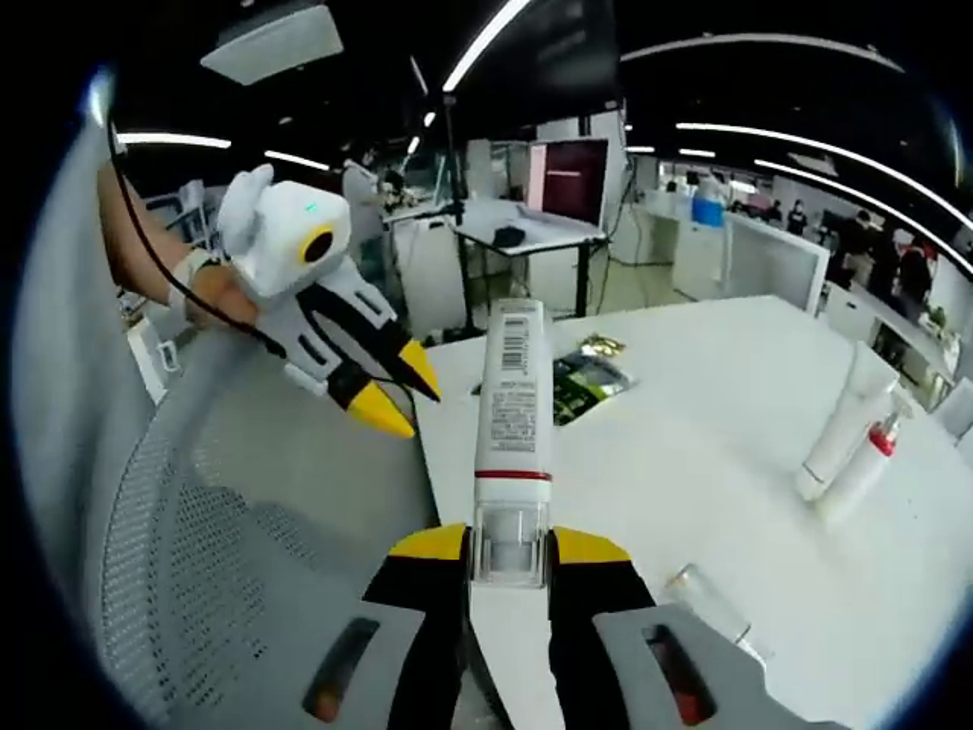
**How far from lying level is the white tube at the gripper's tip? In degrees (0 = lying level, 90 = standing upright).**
27°

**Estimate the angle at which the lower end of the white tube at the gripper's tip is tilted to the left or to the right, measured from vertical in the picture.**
1° left

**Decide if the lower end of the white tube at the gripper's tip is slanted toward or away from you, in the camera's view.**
Toward

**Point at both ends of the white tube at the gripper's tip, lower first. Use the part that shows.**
column 510, row 585 and column 517, row 299

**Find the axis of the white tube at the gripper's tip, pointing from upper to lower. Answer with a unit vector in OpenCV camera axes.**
x=-0.06, y=0.87, z=-0.49

